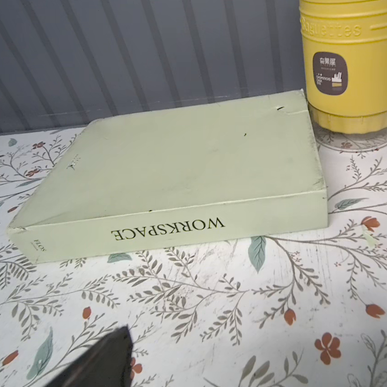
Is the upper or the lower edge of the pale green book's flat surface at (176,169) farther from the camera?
the upper edge
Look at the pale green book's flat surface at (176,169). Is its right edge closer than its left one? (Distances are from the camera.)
yes
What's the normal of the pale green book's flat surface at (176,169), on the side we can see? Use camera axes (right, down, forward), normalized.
(-0.28, -0.75, -0.60)
